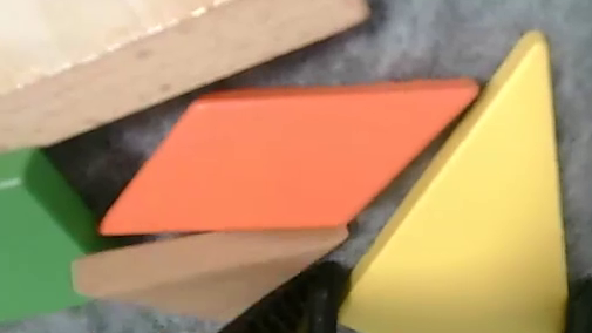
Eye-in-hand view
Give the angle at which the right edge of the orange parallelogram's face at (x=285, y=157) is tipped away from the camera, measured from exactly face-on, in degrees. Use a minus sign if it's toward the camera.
-6
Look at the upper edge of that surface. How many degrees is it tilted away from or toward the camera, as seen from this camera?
26 degrees toward
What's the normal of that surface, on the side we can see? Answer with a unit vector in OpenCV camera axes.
x=-0.08, y=0.44, z=-0.89
